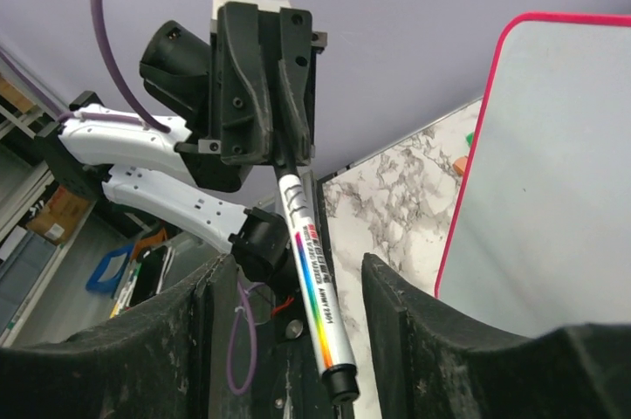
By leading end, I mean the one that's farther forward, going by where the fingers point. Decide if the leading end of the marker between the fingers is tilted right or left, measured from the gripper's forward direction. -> Left
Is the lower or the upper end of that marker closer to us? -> The lower end
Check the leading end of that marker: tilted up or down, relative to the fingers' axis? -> Down
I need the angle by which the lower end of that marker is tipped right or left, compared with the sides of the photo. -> Right by 14°
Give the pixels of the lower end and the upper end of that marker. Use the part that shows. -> [346, 403] and [289, 173]
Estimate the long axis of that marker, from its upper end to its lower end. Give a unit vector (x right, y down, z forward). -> [0.19, 0.63, -0.75]
